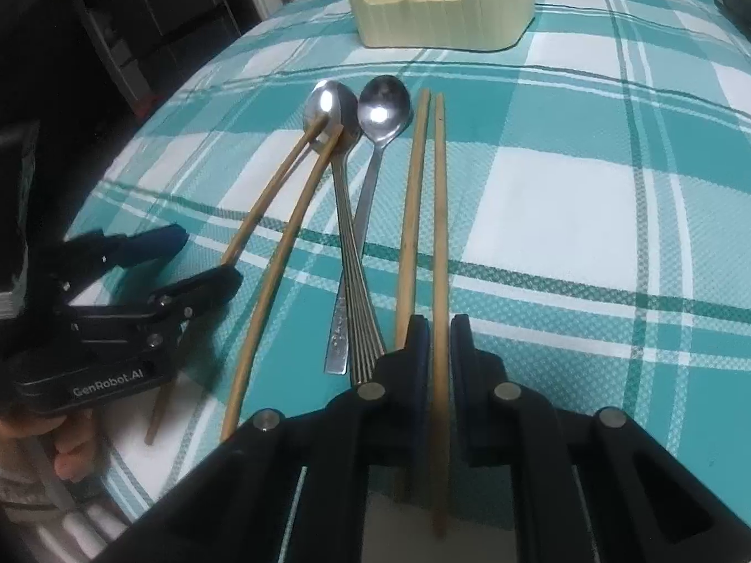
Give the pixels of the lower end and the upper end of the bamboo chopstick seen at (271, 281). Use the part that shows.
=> (226, 443) and (340, 125)
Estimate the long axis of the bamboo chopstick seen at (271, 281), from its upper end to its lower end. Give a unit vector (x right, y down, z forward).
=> [-0.23, 0.90, -0.38]
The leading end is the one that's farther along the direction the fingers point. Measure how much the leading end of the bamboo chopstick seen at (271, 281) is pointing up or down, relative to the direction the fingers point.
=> up by 42 degrees
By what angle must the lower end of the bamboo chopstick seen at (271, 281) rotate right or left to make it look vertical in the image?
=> turn it right by 20 degrees
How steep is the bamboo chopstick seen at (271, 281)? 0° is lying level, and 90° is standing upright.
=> 0 degrees
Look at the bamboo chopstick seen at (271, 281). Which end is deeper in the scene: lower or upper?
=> upper
